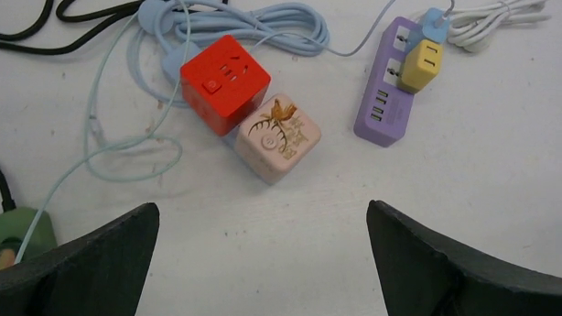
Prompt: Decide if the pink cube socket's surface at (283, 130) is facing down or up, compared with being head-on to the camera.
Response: Up

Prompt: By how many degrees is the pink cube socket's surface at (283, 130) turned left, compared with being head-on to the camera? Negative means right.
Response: -12

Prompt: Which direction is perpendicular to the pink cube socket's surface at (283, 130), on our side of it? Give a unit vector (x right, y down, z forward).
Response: [0.18, -0.23, -0.95]

